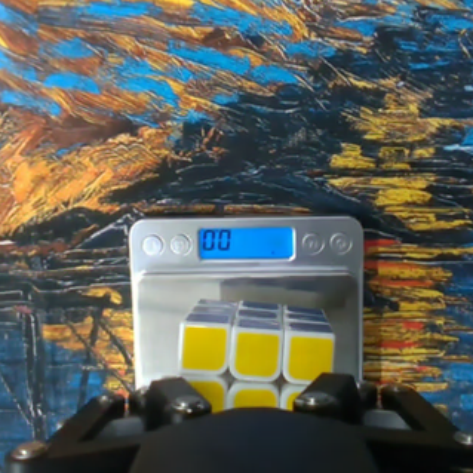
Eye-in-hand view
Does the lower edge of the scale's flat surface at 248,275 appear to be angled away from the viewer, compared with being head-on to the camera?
yes

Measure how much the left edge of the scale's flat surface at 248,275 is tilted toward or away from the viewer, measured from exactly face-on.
away by 2°

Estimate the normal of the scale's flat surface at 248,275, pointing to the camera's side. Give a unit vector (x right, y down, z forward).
[-0.06, 0.13, -0.99]

